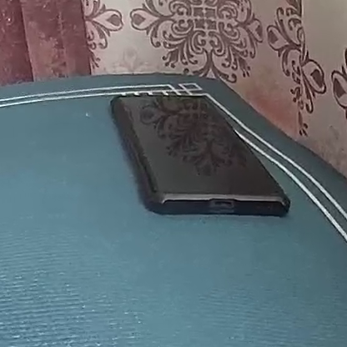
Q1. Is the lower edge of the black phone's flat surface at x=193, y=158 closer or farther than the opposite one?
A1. Closer

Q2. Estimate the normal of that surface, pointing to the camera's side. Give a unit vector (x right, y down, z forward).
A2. [0.04, -0.90, -0.43]

